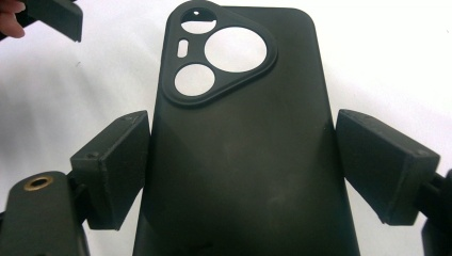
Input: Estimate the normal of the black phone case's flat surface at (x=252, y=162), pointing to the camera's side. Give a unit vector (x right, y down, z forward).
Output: [0.00, -0.36, -0.93]
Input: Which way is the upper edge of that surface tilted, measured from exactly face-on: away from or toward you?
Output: Away
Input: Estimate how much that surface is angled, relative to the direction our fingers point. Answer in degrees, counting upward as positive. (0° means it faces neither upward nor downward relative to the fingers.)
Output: 39
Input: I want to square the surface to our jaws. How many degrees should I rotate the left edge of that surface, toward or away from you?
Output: Turn it toward me by 1°
